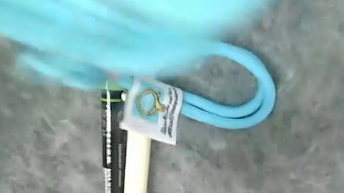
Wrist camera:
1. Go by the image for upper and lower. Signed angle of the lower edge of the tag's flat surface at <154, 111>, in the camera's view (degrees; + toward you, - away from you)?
3
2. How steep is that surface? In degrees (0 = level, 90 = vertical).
22°
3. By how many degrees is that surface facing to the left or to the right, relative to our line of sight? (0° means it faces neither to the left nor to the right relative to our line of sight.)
To the right by 14°
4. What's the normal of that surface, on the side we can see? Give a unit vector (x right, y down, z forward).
[0.29, -0.09, -0.95]
